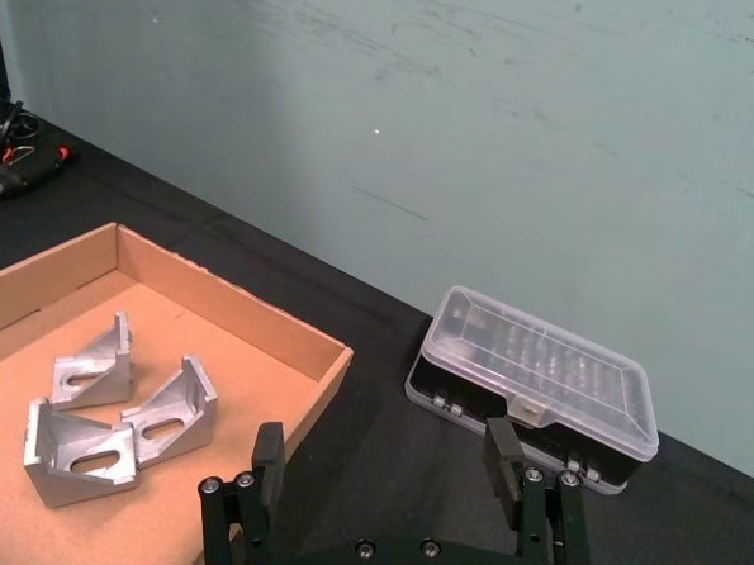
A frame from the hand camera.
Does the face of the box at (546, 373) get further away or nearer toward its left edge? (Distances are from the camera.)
Nearer.
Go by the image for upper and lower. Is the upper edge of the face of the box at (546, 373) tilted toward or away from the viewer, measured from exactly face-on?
Away from the viewer.
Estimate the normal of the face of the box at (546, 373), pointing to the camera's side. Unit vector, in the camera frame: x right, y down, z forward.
(0.27, -0.76, -0.59)
